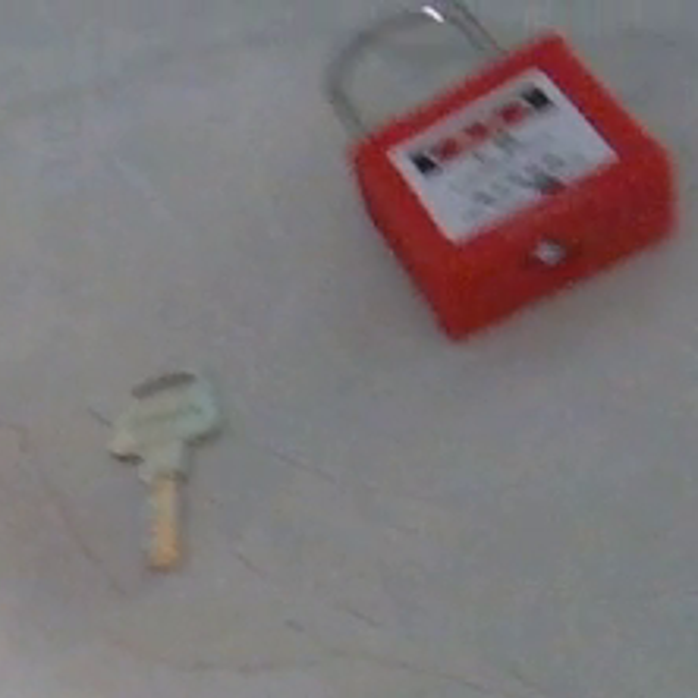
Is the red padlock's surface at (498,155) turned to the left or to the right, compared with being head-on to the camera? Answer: left
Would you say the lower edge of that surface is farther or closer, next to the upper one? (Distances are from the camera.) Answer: closer
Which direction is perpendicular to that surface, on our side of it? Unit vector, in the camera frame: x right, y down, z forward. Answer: (-0.24, -0.62, -0.74)
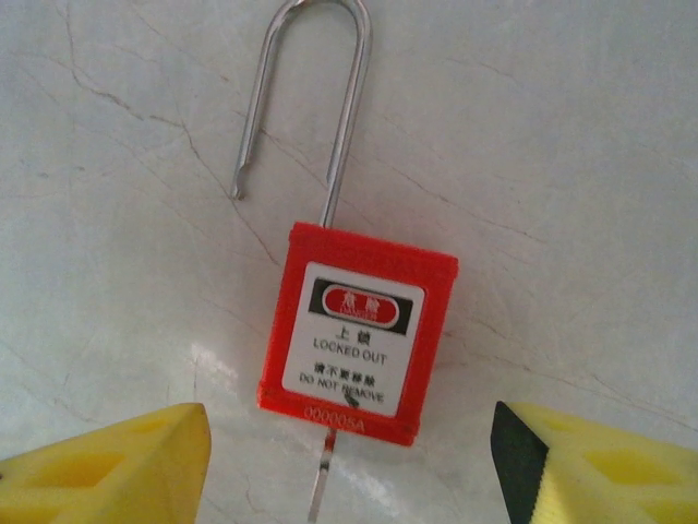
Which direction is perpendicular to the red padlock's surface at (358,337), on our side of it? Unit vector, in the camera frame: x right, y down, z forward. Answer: (-0.09, 0.06, -0.99)
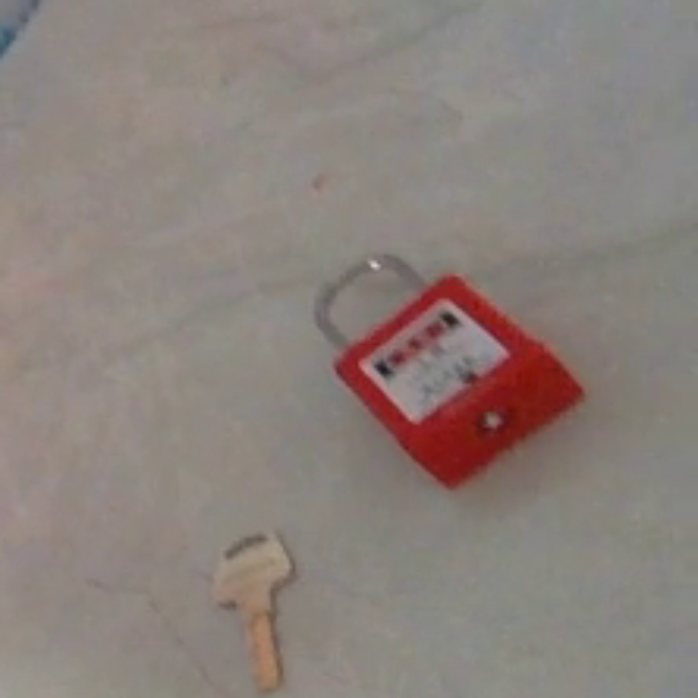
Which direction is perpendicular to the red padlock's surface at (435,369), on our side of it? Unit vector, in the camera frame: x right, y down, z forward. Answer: (-0.52, -0.58, -0.63)
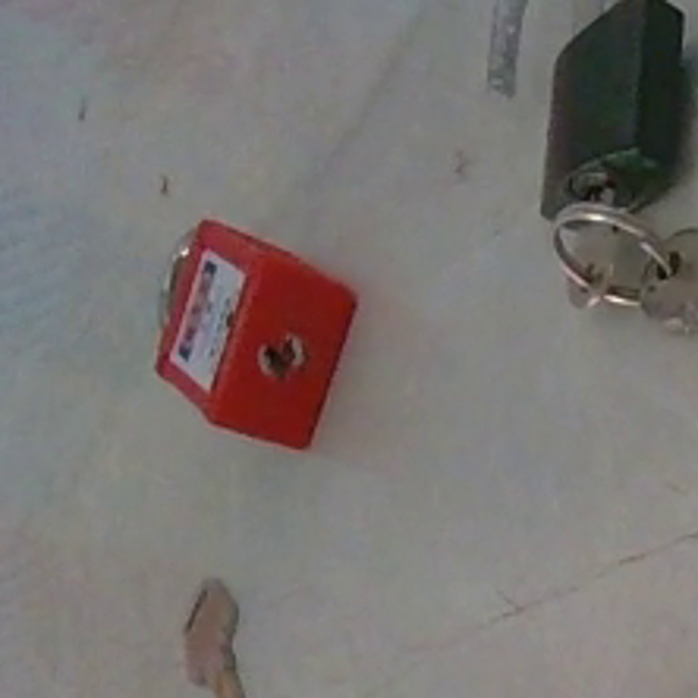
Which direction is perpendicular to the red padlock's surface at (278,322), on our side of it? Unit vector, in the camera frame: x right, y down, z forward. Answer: (0.30, 0.19, -0.94)
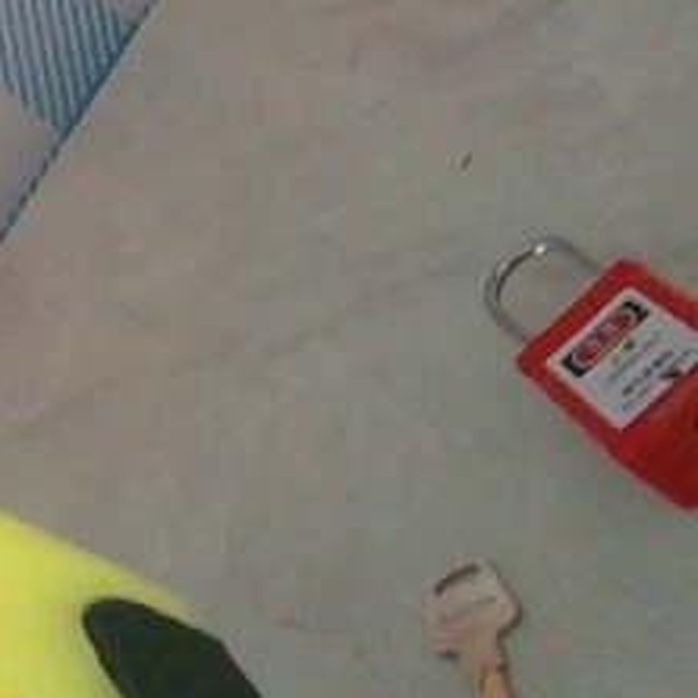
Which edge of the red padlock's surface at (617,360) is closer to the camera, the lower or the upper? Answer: lower
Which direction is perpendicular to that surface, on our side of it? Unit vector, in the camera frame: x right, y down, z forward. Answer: (-0.66, -0.51, -0.55)
